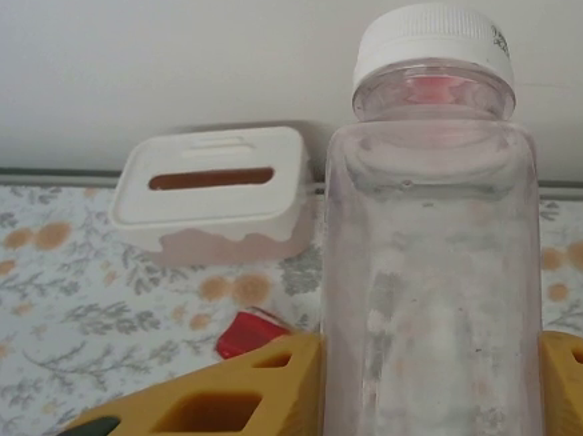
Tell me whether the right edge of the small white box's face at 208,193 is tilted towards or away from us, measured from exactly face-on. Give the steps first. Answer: Normal (right, down, forward): x=-0.25, y=-0.56, z=-0.79
Result: towards us
